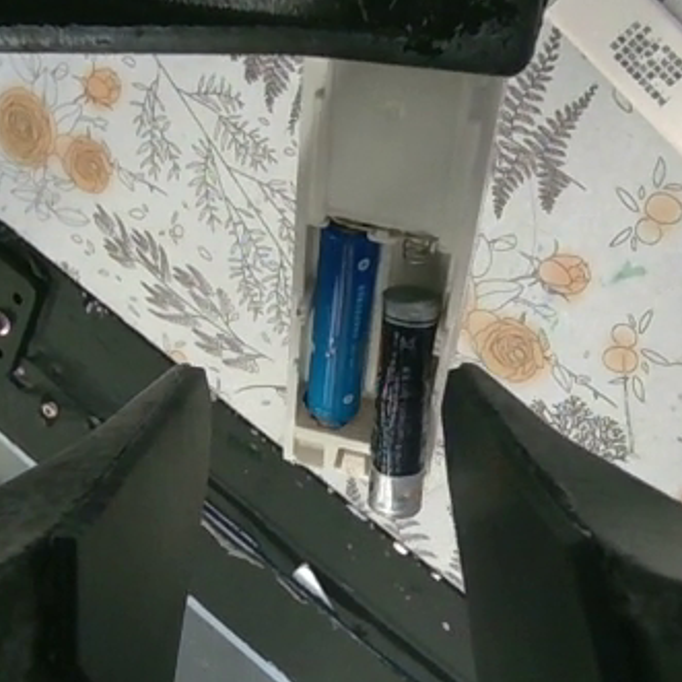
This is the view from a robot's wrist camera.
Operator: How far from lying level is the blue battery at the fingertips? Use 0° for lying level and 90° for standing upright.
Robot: 10°
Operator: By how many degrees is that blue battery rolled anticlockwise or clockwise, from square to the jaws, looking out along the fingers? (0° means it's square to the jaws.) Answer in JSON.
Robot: {"direction": "clockwise", "degrees": 6}
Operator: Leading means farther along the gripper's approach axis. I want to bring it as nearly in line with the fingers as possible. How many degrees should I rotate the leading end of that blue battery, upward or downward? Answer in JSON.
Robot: {"turn": "down", "degrees": 73}
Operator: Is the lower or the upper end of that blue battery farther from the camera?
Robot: Lower
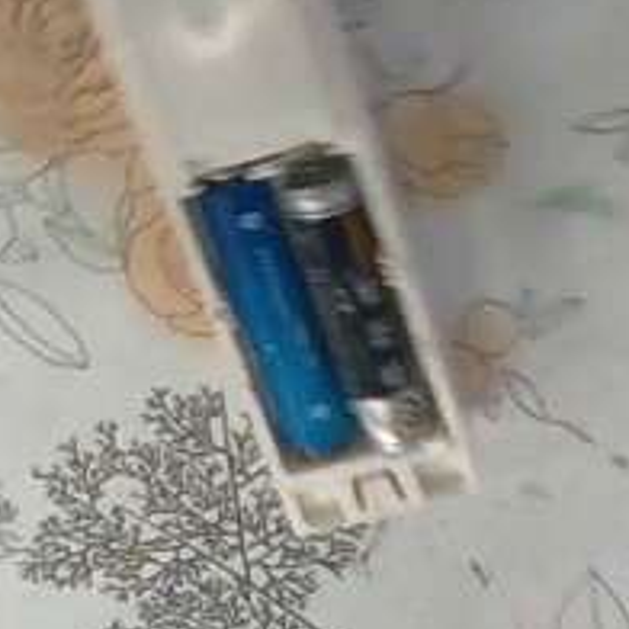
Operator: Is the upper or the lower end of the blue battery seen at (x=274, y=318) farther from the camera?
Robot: Lower
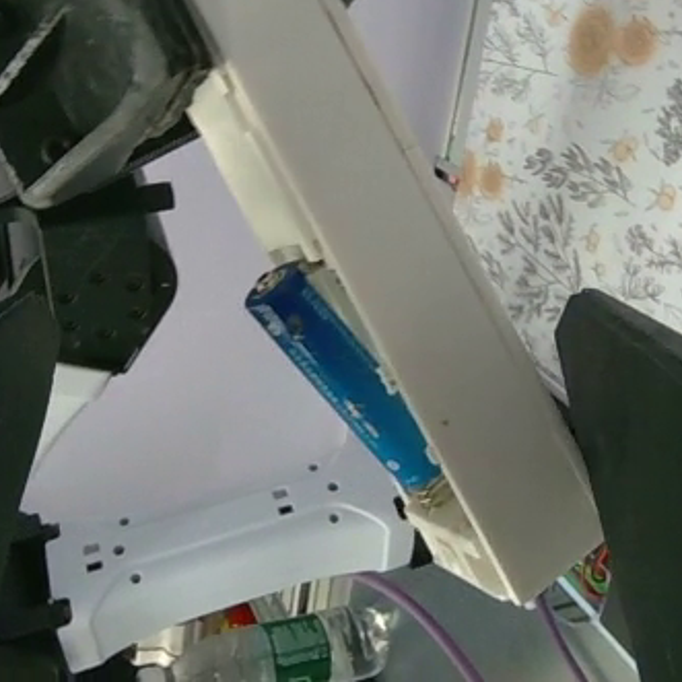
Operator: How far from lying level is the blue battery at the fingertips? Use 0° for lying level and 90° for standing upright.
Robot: 35°
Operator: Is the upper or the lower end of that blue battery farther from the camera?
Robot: Lower
